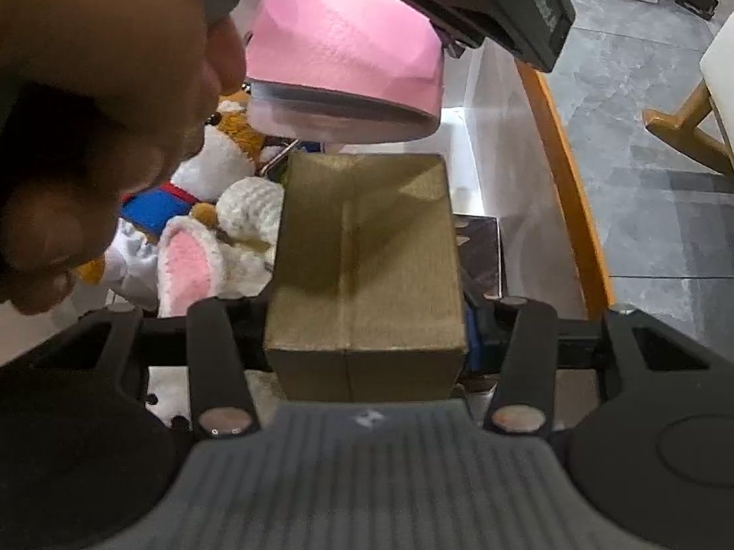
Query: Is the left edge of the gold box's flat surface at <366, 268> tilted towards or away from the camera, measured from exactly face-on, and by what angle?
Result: away by 3°
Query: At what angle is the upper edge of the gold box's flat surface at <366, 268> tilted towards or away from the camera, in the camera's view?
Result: away by 30°
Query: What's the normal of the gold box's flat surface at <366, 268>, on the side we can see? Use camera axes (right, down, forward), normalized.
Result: [-0.04, -0.48, -0.87]
